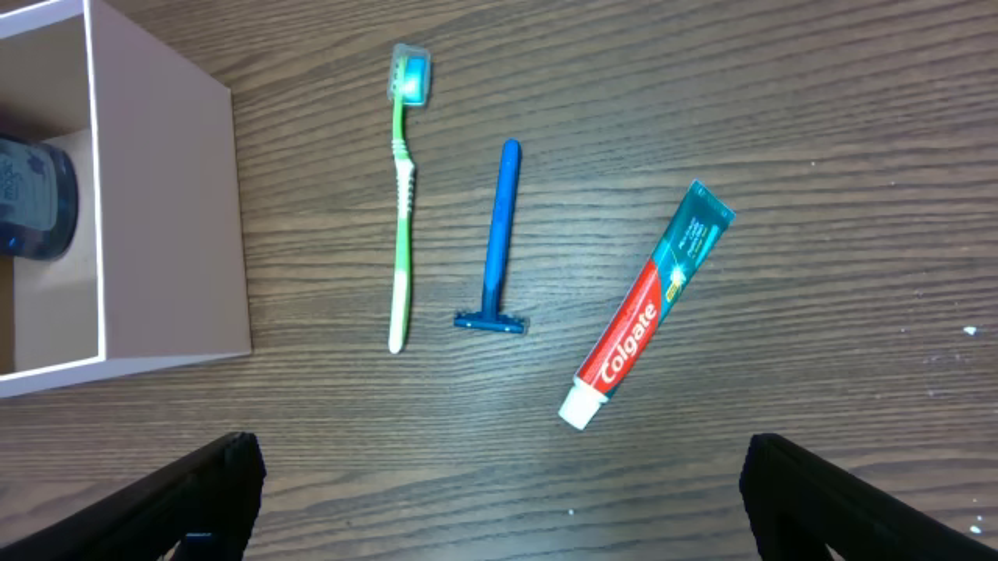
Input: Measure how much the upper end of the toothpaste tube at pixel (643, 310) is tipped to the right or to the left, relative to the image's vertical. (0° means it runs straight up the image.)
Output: 33 deg to the right
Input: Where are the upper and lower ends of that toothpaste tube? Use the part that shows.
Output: (720, 192) and (569, 423)
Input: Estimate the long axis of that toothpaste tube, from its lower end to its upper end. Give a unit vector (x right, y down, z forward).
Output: [0.56, -0.82, 0.07]
